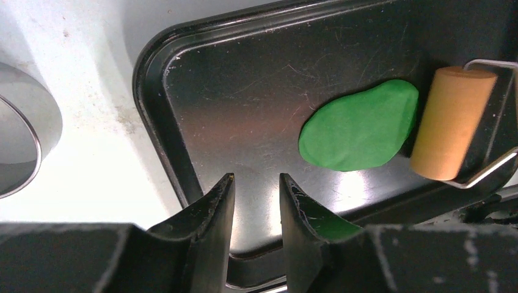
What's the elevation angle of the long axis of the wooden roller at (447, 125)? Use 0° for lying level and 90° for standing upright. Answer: 1°
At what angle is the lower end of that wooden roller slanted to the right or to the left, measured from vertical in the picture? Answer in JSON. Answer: {"direction": "left", "degrees": 18}
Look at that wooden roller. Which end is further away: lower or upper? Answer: lower
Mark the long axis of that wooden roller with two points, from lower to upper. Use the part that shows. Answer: (430, 178) and (467, 67)
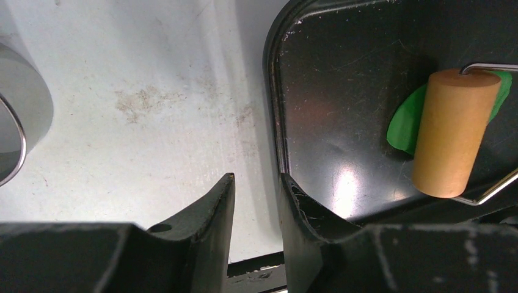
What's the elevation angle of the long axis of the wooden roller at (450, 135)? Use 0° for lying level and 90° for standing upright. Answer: 3°
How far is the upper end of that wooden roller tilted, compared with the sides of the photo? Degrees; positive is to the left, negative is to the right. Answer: -12
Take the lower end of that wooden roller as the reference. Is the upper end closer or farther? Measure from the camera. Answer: closer
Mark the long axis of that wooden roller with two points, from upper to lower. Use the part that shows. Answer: (463, 69) and (437, 197)
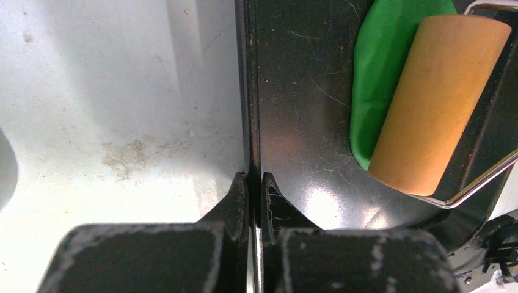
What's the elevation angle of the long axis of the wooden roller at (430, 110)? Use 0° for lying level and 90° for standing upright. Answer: 0°
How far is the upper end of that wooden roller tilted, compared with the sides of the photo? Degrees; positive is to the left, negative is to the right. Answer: -24
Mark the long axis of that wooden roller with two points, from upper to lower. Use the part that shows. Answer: (472, 15) and (396, 189)
